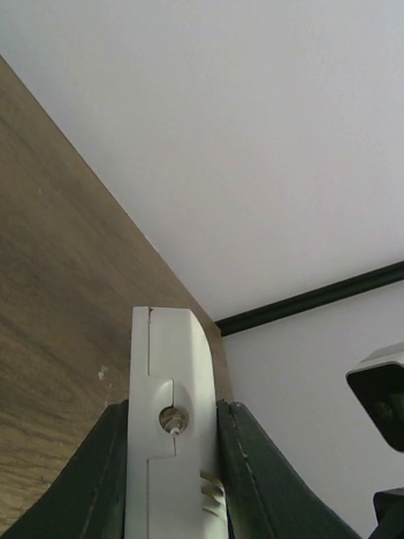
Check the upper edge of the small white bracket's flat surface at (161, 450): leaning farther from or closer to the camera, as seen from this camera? Farther from the camera
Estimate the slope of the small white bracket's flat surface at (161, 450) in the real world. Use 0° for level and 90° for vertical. 67 degrees
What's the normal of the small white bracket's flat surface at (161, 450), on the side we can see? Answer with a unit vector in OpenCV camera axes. (0.04, -0.53, -0.85)
